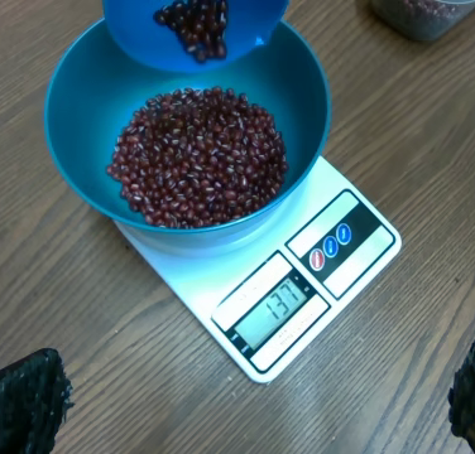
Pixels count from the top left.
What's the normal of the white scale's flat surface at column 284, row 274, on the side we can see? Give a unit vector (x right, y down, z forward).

x=0.02, y=-0.27, z=-0.96

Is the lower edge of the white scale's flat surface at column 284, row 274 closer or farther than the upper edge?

closer

